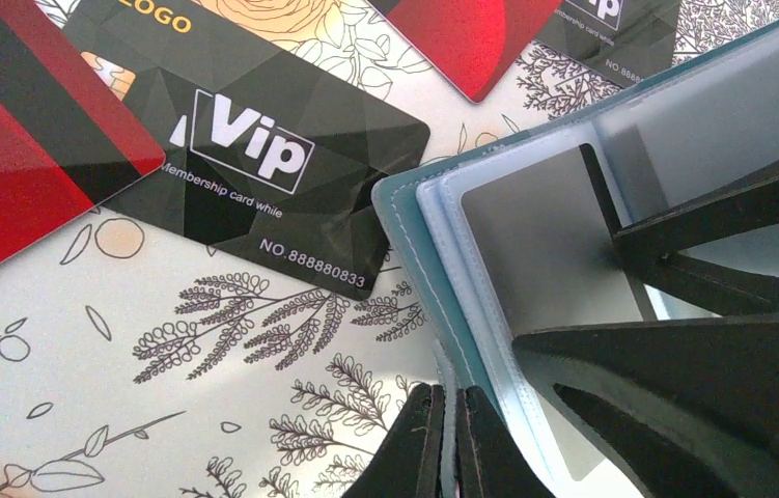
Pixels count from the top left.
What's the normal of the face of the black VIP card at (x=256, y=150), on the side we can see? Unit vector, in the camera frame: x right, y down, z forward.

[0.27, -0.10, -0.96]

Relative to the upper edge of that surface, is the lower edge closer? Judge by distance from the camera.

Yes.

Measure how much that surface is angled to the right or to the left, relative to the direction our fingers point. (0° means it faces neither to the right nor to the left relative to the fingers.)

27° right.

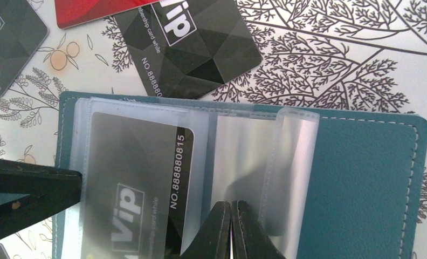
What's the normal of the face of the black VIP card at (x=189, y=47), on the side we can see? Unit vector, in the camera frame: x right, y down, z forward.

[-0.33, 0.02, -0.94]

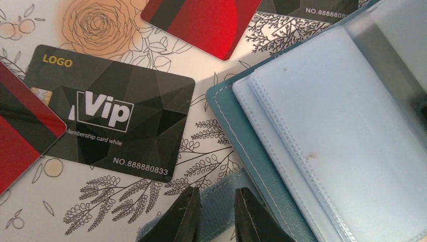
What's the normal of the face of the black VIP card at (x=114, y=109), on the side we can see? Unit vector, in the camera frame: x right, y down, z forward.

[0.03, -0.15, -0.99]

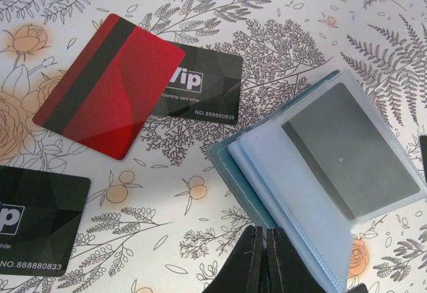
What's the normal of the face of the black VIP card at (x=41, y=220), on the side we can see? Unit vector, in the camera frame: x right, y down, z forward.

[0.12, -0.18, -0.98]

